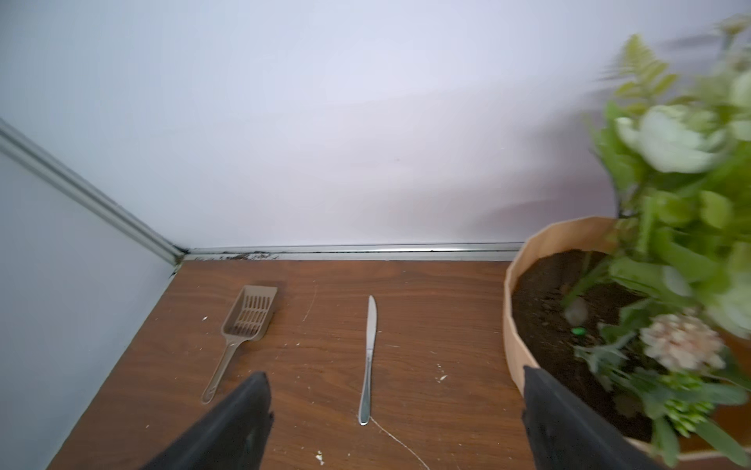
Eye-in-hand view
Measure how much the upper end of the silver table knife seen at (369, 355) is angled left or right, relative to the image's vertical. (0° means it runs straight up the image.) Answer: 4° right
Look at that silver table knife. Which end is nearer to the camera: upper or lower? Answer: lower
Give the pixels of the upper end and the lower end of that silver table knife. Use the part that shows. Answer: (373, 295) and (364, 425)
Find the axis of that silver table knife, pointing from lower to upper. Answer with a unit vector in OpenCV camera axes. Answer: (0.07, -0.76, 0.64)
